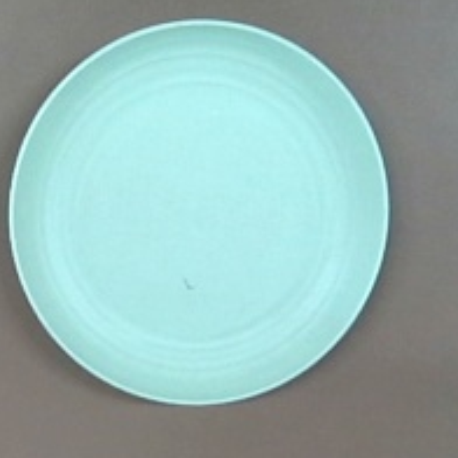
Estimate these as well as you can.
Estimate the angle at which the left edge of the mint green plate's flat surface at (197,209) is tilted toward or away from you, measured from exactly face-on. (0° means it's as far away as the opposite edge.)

toward by 4°

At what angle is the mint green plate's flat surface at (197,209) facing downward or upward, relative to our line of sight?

down by 2°

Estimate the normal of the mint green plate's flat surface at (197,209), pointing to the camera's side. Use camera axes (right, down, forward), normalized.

x=0.11, y=0.05, z=-0.99

